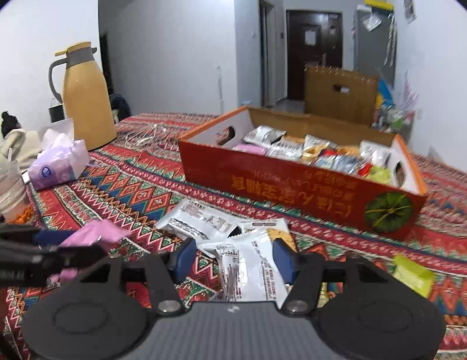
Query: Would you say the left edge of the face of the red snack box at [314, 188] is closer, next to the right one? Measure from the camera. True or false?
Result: false
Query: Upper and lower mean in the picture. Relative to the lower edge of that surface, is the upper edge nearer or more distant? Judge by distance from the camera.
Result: nearer
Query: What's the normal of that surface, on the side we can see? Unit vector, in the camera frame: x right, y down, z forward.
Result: x=-0.48, y=0.52, z=-0.71
